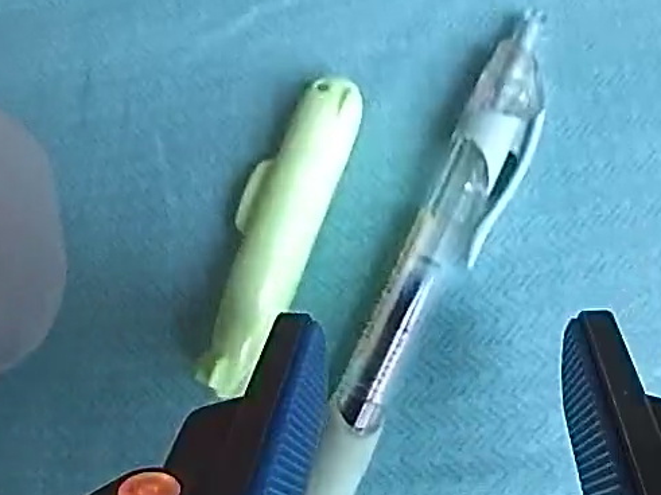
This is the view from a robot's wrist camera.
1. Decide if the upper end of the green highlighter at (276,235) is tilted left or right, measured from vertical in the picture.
right
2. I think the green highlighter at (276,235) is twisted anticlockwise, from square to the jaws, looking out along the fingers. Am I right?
no
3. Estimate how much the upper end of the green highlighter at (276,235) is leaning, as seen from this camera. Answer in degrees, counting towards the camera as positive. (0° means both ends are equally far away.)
-6
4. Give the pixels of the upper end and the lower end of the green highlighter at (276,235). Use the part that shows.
(340,77) and (215,395)
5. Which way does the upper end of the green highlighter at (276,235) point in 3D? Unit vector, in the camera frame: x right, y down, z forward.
[0.36, -0.93, 0.10]
